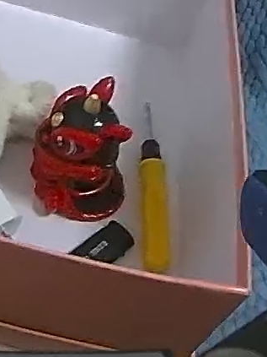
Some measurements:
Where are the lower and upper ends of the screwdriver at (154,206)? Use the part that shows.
(157,274) and (150,138)
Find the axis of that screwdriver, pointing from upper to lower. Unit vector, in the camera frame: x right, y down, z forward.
[0.03, 0.81, -0.58]
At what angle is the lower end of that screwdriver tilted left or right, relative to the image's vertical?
3° right.
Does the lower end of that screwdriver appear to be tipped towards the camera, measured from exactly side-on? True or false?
True.
